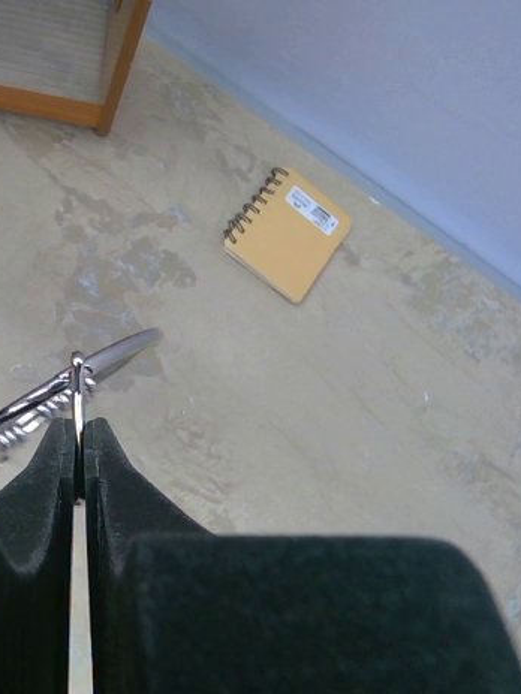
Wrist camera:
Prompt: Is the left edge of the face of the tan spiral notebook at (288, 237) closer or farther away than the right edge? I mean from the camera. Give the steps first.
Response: Normal (right, down, forward): [0.45, -0.27, -0.85]
Result: Closer

